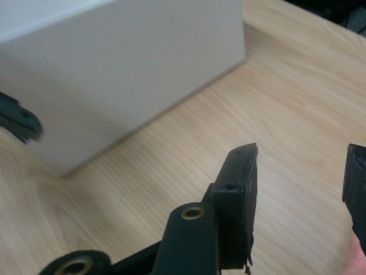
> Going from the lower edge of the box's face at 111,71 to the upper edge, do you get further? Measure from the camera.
no
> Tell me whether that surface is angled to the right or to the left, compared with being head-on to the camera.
right
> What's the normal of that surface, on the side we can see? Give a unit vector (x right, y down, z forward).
x=0.57, y=0.52, z=-0.64
